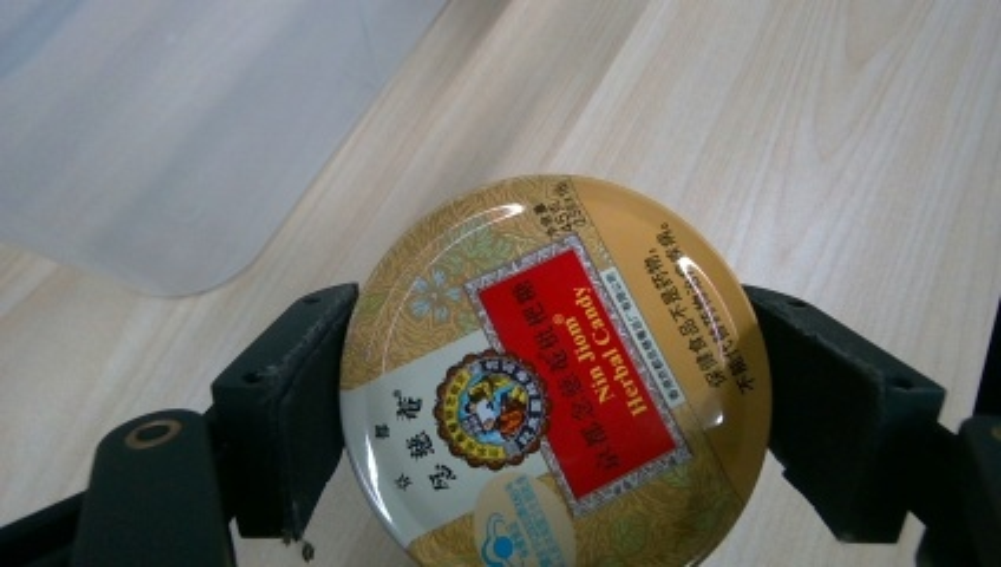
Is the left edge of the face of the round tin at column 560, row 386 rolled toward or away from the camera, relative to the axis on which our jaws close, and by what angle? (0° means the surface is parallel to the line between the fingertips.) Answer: Toward by 1°.
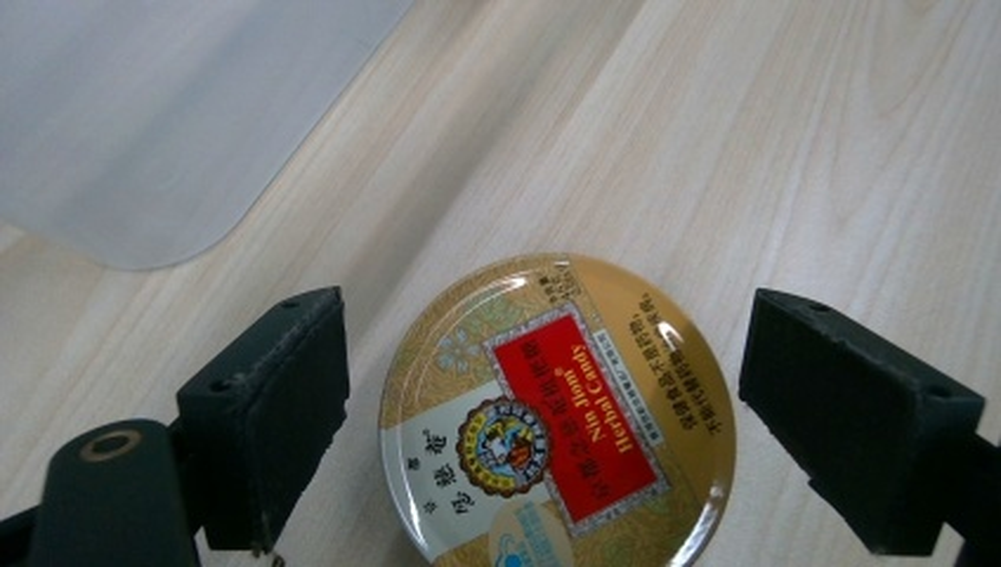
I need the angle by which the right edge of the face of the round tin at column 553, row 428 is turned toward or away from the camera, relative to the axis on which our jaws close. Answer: Away by 1°.
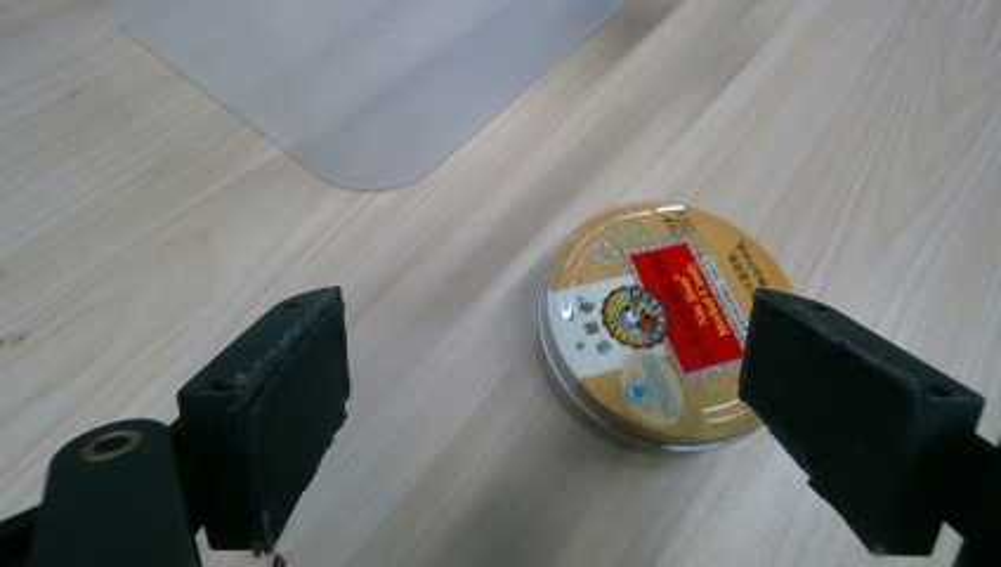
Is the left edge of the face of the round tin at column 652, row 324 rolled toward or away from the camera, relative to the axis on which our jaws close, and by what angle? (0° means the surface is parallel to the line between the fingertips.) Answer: Toward by 3°.
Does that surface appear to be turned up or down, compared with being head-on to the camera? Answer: Up.
